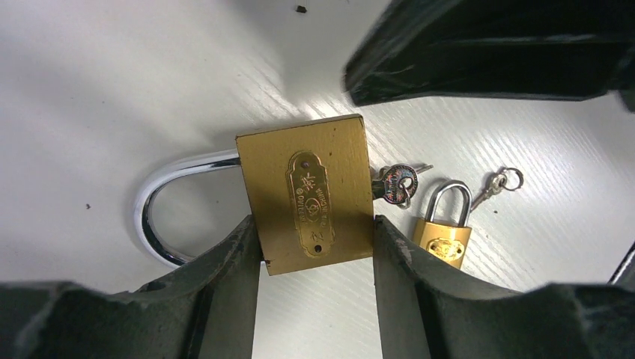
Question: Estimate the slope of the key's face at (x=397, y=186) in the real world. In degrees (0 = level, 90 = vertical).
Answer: 15°

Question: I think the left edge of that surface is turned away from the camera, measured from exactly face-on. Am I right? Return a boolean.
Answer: False

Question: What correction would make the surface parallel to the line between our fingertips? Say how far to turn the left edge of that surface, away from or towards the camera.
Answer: Turn it away from the camera by 9°

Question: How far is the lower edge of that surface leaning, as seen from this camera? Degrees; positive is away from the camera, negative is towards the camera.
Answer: 23

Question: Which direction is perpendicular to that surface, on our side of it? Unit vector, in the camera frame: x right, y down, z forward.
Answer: [0.14, 0.34, -0.93]

